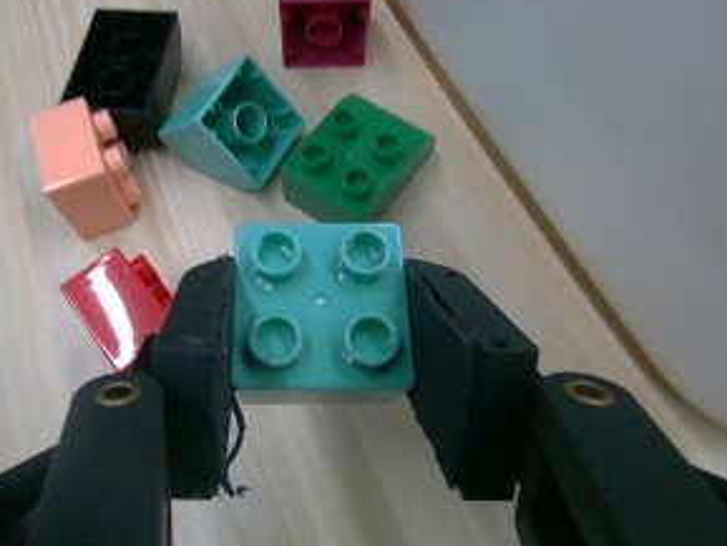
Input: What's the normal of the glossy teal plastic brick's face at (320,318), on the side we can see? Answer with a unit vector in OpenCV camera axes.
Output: x=0.12, y=-0.39, z=-0.91
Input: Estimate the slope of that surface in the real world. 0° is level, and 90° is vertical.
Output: 2°.
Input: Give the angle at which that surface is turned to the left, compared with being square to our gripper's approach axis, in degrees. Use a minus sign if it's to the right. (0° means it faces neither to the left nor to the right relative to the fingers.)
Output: 4
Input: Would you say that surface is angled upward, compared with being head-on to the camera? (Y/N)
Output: Y
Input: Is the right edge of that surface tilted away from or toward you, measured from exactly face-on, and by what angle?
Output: 3° away from me.
